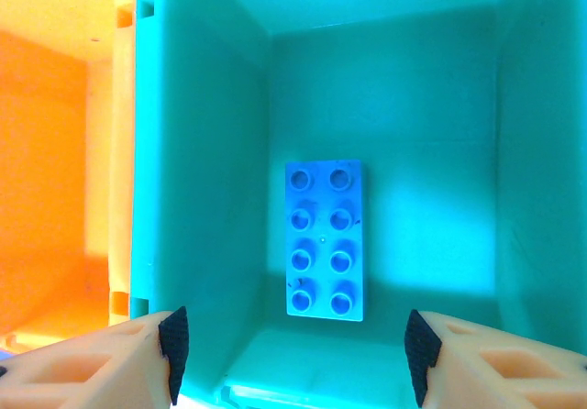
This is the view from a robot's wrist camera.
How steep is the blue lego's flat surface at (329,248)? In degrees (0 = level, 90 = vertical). 1 degree
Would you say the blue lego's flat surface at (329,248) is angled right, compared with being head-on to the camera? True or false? false
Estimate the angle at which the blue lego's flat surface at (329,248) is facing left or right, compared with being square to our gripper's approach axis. left by 21 degrees
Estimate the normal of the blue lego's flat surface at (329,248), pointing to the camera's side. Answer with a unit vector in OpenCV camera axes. [-0.32, 0.00, -0.95]
